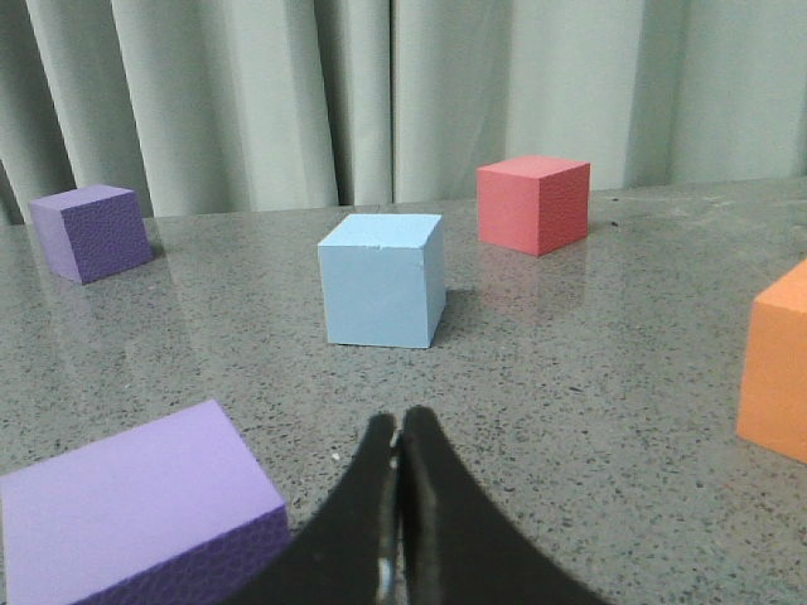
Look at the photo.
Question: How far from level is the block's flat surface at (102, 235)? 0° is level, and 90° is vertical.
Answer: 90 deg.

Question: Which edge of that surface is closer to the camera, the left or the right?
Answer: The left edge.

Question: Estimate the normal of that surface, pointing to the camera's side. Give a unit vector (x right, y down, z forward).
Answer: [0.79, 0.19, -0.59]

